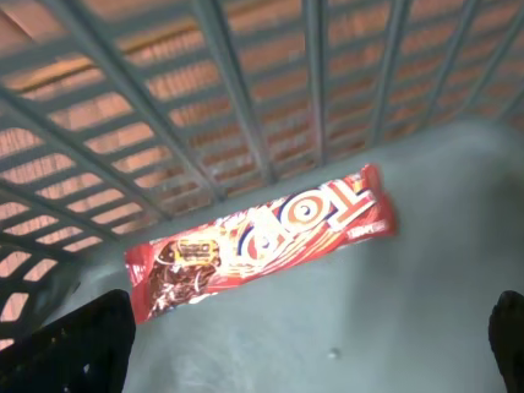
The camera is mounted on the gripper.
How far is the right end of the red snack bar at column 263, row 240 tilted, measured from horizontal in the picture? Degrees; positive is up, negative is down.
21
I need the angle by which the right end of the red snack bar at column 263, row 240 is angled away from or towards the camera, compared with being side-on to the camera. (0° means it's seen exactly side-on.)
4 degrees towards
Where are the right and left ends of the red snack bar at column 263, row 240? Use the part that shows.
column 386, row 193 and column 126, row 291
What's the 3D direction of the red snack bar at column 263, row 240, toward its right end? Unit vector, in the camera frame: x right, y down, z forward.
(0.94, -0.34, -0.03)
